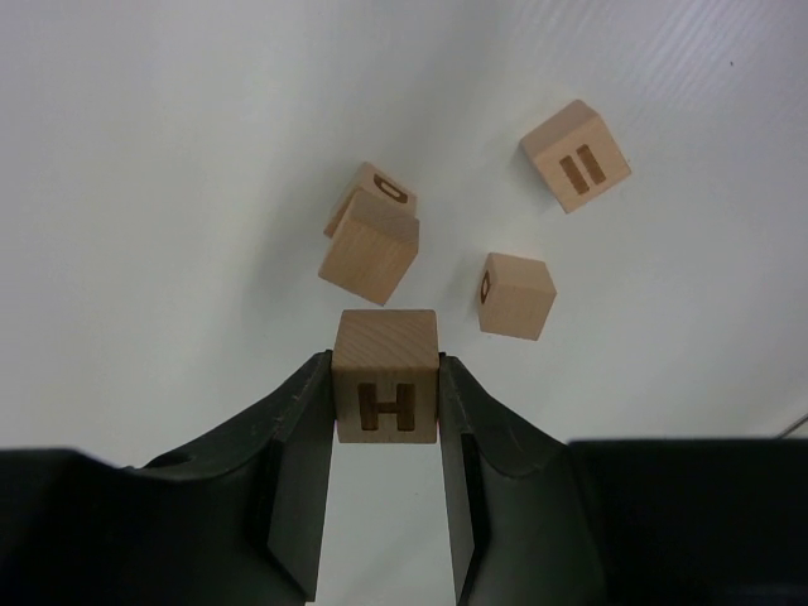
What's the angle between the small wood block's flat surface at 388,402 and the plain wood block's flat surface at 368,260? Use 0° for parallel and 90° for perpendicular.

4°.

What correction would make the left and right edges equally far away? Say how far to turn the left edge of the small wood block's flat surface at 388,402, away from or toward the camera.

Turn it toward the camera by 1°.

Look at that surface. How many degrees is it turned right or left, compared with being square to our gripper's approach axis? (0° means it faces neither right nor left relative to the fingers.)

Right by 1°.

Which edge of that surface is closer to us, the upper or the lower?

Upper.

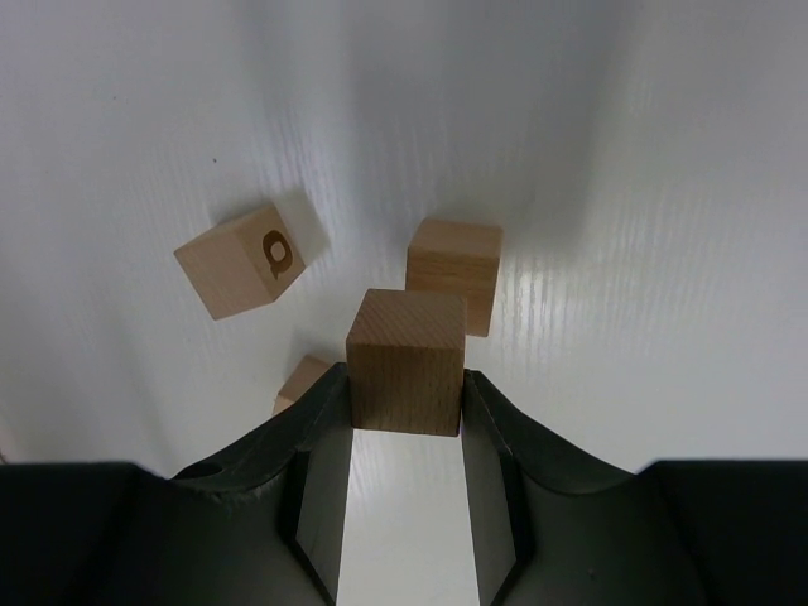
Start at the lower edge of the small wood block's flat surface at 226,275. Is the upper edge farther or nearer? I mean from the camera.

Nearer.

